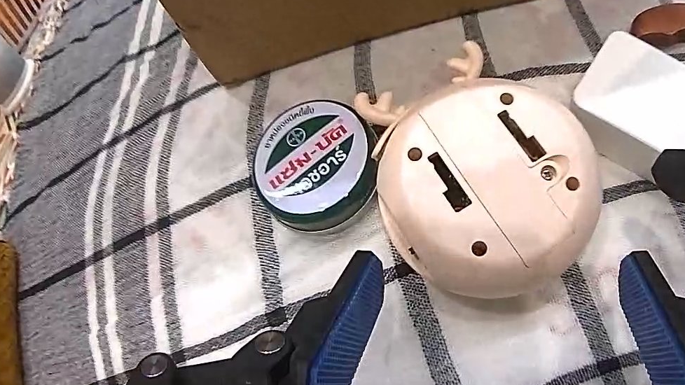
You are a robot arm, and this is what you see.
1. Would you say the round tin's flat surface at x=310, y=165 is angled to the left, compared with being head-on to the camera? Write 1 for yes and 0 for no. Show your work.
Normal (right, down, forward): [-0.29, -0.35, -0.89]
Result: 1
